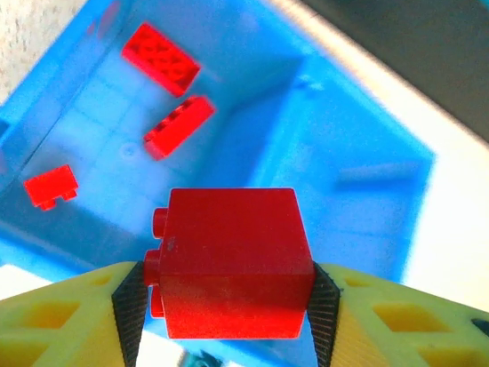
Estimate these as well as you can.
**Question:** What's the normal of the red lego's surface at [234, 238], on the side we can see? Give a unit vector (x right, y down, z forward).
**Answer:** (0.05, -0.74, -0.67)

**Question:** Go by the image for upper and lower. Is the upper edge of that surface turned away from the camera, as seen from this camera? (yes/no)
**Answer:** yes

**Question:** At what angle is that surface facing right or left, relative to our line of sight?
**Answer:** right by 3 degrees

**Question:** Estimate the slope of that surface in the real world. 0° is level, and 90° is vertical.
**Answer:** 49 degrees

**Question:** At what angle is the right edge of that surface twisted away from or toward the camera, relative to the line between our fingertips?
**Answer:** away by 1 degree

